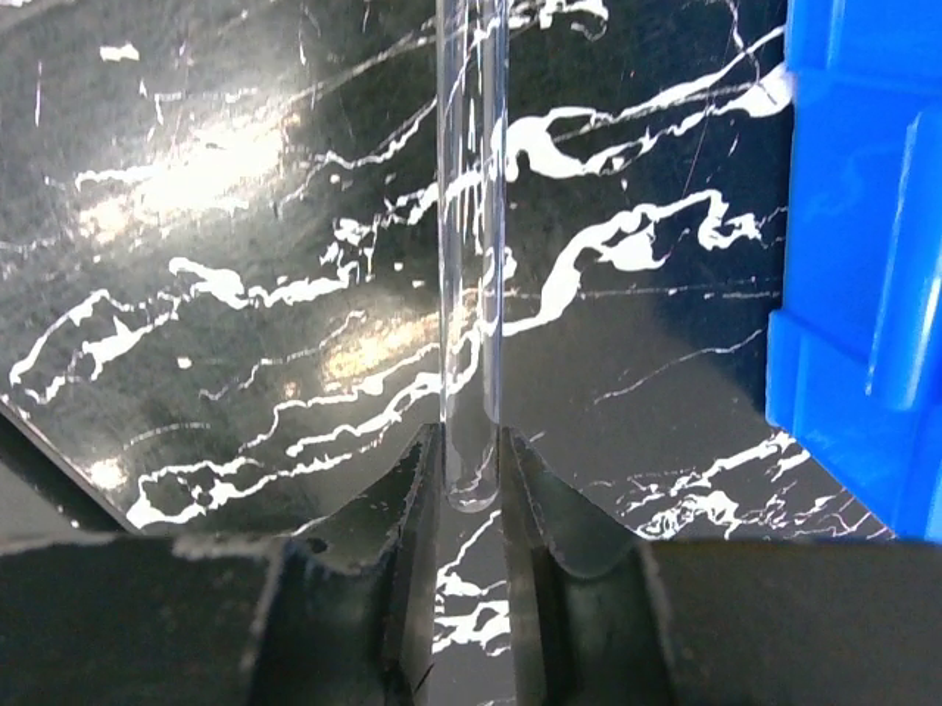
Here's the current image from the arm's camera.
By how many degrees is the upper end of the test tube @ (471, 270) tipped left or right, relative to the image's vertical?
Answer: right by 1 degree
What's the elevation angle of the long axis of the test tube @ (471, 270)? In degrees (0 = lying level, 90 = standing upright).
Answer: 9 degrees
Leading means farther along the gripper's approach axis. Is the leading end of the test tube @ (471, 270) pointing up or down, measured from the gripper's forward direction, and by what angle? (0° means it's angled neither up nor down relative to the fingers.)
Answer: up by 60 degrees
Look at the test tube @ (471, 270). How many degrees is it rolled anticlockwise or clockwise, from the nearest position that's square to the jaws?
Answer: clockwise by 1 degree
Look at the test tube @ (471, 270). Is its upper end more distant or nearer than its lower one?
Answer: nearer
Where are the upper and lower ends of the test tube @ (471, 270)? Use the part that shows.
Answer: (474, 0) and (469, 511)
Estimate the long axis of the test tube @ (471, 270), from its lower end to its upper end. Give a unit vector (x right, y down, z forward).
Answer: x=0.01, y=-0.95, z=-0.32
